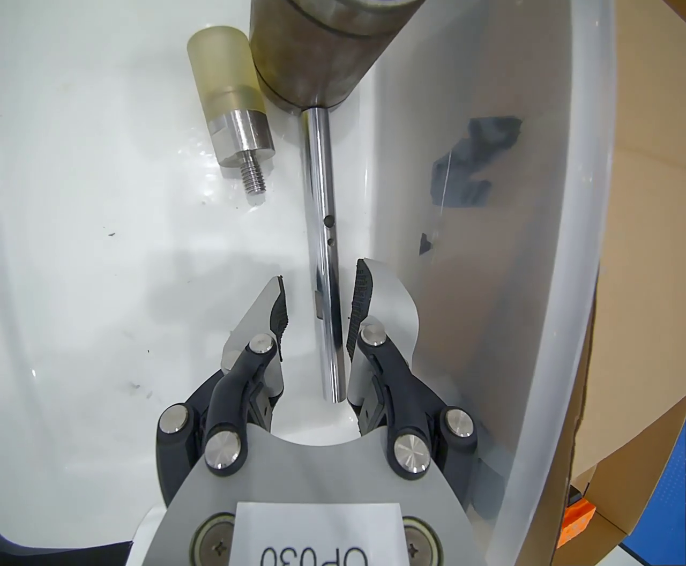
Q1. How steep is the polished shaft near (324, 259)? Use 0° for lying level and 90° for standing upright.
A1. 2°

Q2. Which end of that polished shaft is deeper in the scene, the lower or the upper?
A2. The lower end

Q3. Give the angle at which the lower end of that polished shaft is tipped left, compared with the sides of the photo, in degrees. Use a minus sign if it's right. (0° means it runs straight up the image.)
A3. -4

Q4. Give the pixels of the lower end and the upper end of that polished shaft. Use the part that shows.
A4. (333, 402) and (313, 107)

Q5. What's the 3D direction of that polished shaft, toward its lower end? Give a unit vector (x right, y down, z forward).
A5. (0.05, 0.97, 0.25)

